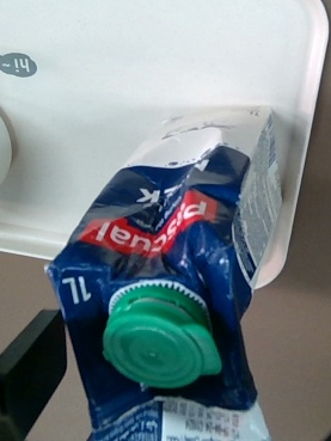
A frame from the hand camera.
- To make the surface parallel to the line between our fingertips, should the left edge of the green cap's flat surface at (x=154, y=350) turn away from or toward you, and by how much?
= turn it toward me by 11°
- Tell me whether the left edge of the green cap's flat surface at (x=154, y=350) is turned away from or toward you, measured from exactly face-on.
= away
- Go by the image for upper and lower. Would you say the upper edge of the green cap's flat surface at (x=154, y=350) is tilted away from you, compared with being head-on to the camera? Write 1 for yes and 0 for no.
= 0
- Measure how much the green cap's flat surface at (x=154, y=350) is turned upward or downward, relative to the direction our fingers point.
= down by 15°
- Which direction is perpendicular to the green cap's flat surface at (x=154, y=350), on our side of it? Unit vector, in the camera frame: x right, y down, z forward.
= x=-0.31, y=0.48, z=-0.82
